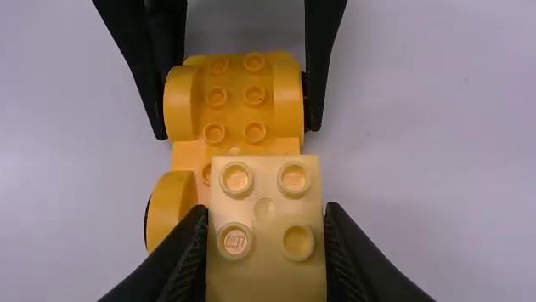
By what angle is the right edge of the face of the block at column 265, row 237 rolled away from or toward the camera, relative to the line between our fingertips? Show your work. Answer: Normal (right, down, forward): x=-0.03, y=-0.26, z=-0.96
Line between the fingertips: x=1.00, y=-0.01, z=0.00
Result: 2 deg toward.
